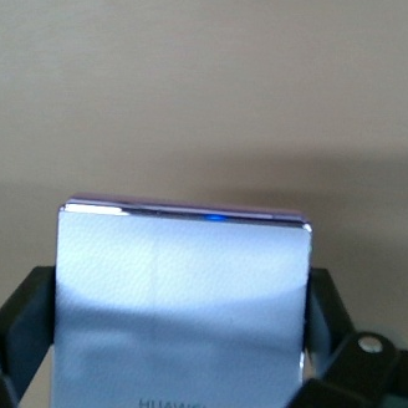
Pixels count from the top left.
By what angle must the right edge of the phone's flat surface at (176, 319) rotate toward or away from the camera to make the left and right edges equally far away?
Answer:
turn it 7° away from the camera
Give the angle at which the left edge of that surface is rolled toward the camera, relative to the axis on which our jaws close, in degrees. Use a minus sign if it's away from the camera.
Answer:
-3
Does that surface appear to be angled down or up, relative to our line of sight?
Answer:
down
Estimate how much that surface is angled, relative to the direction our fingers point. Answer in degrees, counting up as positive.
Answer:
8
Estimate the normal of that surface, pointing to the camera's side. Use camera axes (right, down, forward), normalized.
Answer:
(-0.07, 0.17, -0.98)
